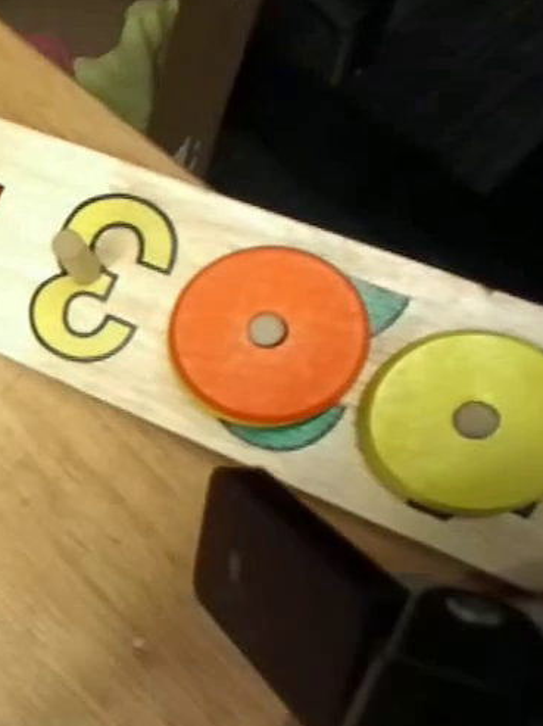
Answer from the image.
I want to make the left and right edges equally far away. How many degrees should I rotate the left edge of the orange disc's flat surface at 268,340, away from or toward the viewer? Turn it 1 deg away from the viewer.
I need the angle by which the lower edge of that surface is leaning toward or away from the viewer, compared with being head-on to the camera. 6 deg toward.
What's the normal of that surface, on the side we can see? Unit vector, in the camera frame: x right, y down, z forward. x=0.02, y=-0.09, z=-1.00
